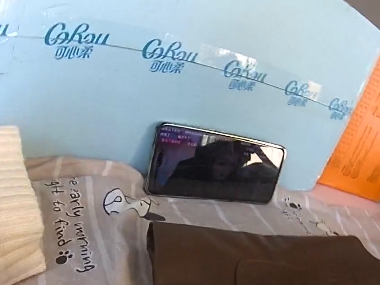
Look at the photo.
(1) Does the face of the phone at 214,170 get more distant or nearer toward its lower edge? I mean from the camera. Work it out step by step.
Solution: Normal (right, down, forward): x=0.39, y=0.16, z=-0.91
Result: More distant.
